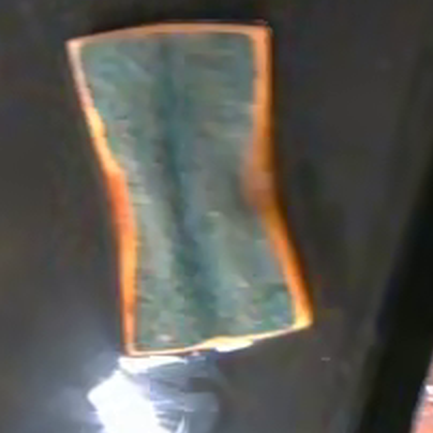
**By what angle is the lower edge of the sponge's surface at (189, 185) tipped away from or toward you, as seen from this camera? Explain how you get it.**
Normal (right, down, forward): (-0.07, 0.09, -0.99)
Result: Away by 3 degrees

